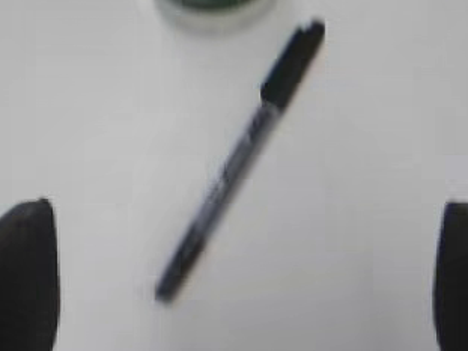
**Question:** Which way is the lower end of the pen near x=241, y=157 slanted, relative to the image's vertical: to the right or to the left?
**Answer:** Left.

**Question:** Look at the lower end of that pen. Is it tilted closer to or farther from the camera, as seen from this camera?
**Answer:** Closer.

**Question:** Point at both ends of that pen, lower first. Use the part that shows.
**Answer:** x=161, y=302 and x=317, y=19

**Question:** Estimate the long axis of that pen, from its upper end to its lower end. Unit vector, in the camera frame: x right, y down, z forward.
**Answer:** [-0.48, 0.85, -0.21]

